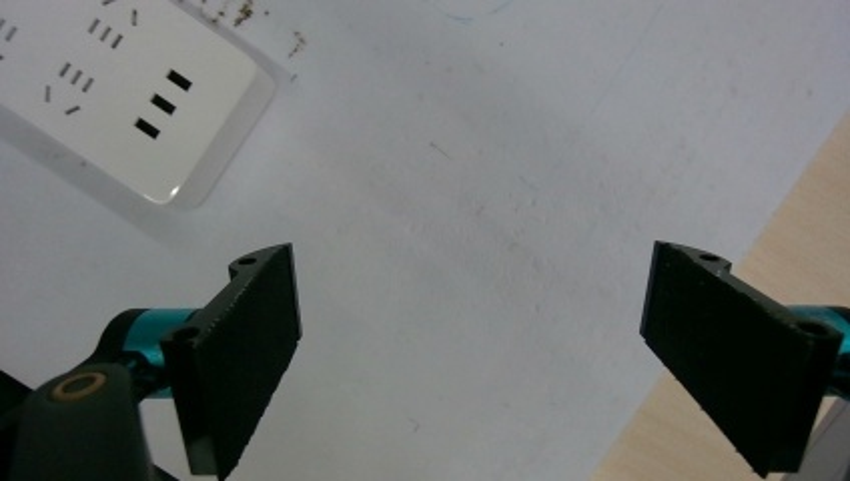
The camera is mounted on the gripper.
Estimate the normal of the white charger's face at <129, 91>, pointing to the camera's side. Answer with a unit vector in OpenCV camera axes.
(0.03, 0.03, -1.00)
